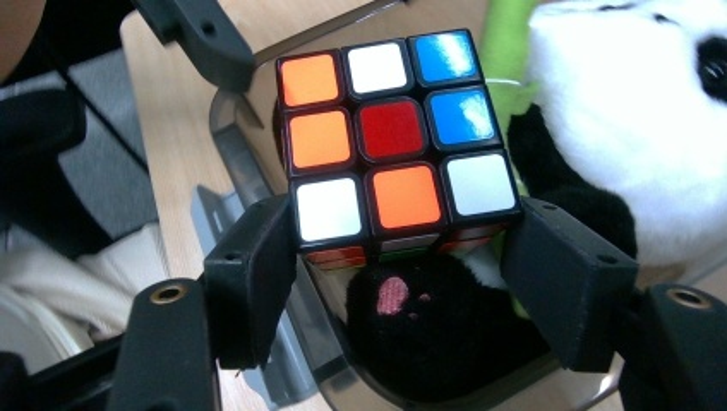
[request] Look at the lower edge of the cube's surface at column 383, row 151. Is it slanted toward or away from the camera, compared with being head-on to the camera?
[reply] Toward the camera.
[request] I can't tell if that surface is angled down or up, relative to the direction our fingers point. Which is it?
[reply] Up.
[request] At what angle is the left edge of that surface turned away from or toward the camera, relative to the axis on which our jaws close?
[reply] 1° away from the camera.
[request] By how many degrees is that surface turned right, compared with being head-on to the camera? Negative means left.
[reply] 3
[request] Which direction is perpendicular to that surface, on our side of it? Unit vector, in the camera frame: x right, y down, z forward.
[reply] [0.00, -0.16, -0.99]
